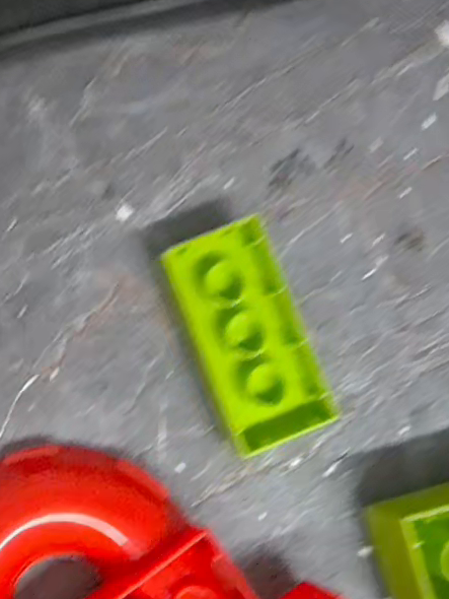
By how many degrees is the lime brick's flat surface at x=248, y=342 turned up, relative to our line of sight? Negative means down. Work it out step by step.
Normal (right, down, forward): (0.39, -0.12, -0.91)
Result: 5
